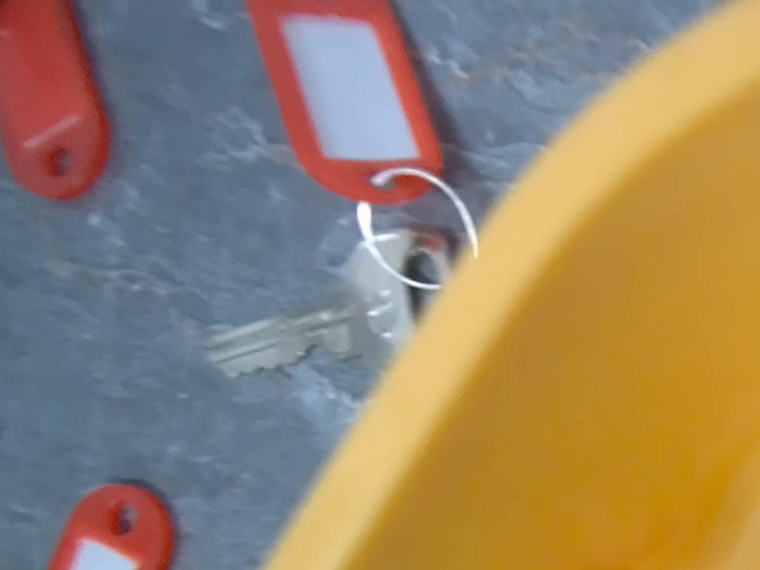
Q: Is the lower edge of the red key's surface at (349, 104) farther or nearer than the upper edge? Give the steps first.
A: Normal (right, down, forward): x=-0.14, y=-0.61, z=-0.78
Result: Nearer
